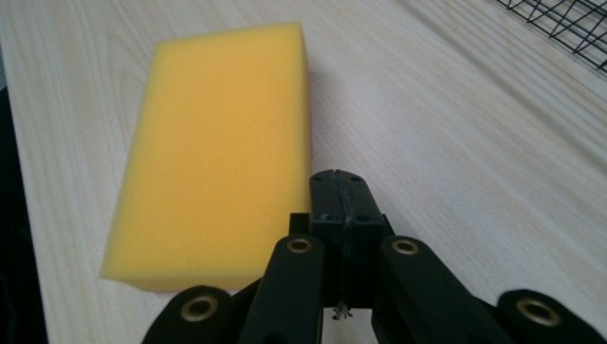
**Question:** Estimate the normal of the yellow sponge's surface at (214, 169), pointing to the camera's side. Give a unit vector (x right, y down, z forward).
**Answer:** [-0.14, -0.39, -0.91]

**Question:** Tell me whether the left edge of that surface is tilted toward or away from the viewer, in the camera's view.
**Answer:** Away.

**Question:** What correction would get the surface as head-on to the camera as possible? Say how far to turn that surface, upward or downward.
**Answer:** Turn it 26° down.

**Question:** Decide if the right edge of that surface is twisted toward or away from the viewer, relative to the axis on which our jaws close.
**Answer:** Toward.

